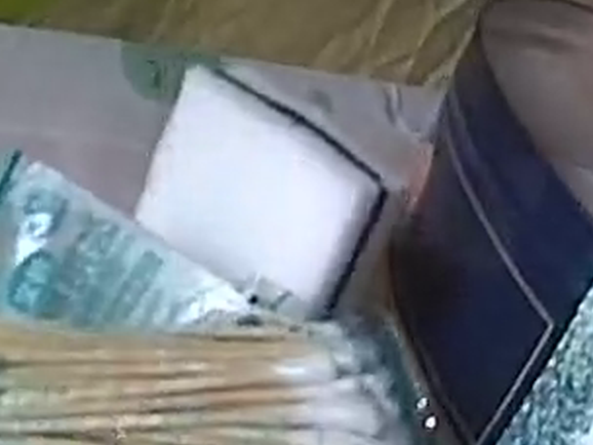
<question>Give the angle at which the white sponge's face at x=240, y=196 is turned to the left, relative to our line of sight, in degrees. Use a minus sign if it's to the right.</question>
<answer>31</answer>
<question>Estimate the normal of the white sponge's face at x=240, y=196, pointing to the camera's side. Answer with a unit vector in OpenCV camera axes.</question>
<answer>[-0.48, 0.06, -0.88]</answer>
